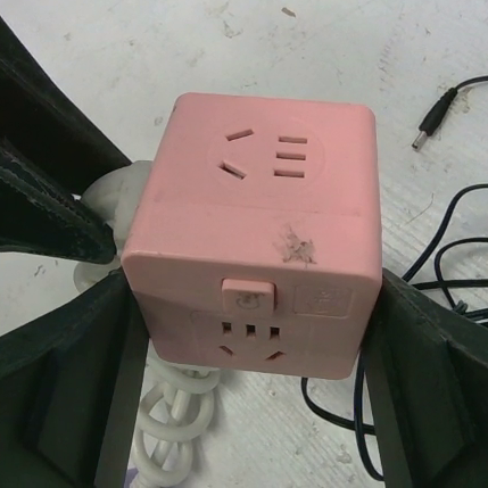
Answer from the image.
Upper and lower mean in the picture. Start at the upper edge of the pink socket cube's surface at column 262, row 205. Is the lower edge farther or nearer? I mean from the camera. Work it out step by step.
Normal (right, down, forward): x=-0.04, y=-0.59, z=-0.80
Result: nearer
